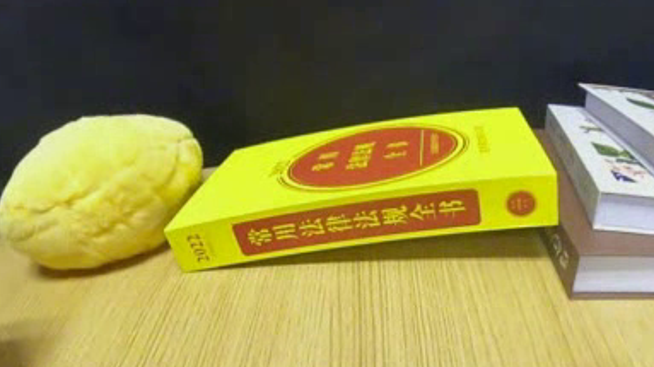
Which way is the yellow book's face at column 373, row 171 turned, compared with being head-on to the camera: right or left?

Left.

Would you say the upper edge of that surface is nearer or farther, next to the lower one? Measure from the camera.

Farther.

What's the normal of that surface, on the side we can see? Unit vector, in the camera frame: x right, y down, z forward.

x=-0.24, y=-0.89, z=-0.39

